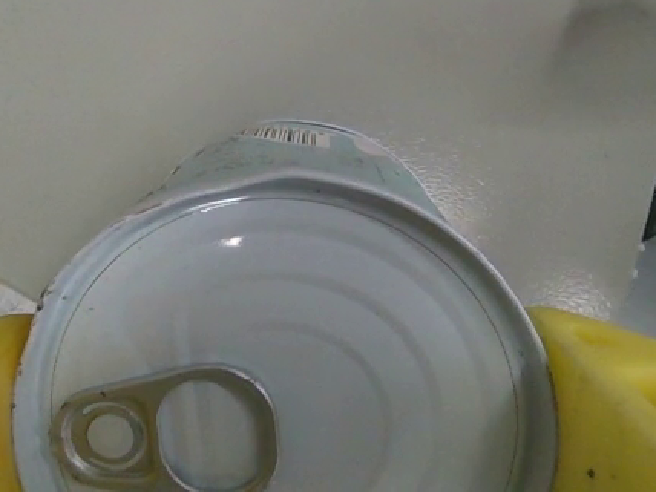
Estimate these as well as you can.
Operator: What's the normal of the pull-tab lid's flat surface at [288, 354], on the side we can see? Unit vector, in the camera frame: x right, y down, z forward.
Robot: [0.08, 0.23, -0.97]
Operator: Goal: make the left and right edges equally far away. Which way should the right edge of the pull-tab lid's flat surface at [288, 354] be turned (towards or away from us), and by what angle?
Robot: turn it 1° towards us
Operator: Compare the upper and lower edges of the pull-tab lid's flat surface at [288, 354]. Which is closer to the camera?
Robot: the upper edge
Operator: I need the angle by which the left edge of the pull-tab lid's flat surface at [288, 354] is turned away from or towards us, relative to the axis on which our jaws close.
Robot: 0°
